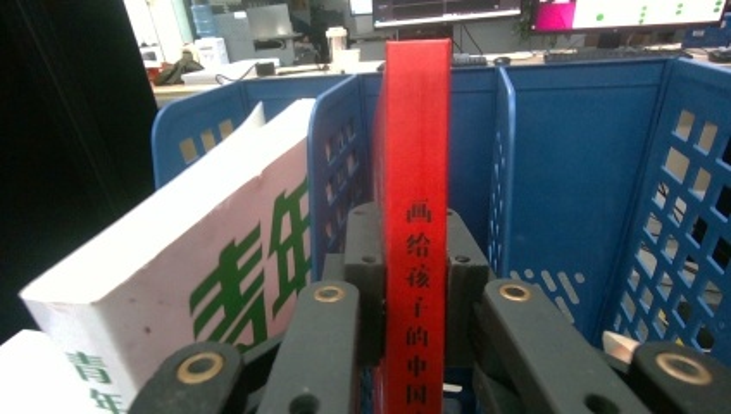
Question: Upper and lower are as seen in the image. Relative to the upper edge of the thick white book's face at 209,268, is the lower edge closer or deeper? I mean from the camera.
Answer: deeper

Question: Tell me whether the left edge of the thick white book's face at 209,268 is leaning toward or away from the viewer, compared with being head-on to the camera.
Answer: toward

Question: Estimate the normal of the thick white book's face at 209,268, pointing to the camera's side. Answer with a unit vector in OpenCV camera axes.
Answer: x=0.97, y=0.07, z=-0.23

